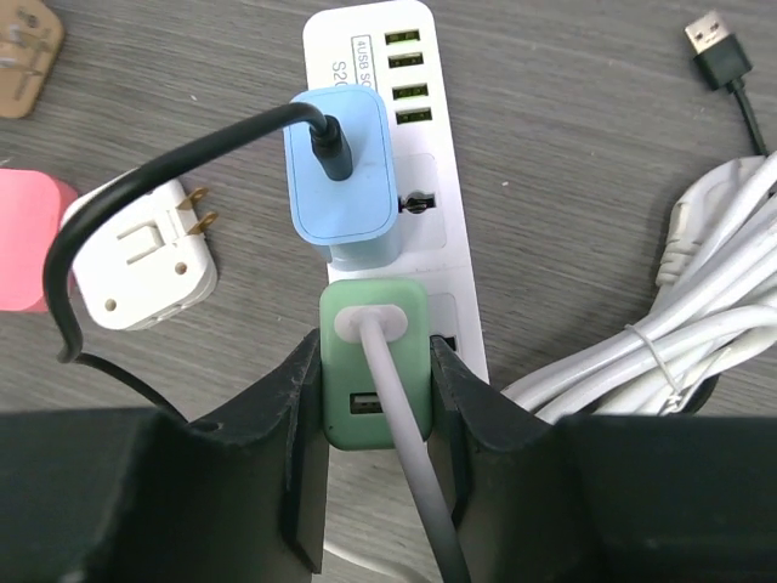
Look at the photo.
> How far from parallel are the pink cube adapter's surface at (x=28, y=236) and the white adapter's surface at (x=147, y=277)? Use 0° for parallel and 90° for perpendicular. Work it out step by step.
Normal (right, down, forward): (-0.01, -0.10, -0.99)
Other normal: (-0.11, -0.12, -0.99)
Result: 6 degrees
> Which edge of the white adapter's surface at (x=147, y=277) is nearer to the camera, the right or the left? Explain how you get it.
Normal (right, down, forward): (-0.11, -0.12, -0.99)
Result: the right edge
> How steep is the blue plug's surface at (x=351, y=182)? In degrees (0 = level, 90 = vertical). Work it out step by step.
Normal (right, down, forward): (-0.03, -0.13, -0.99)
Up: (-0.12, -0.11, -0.99)
Result: 5 degrees
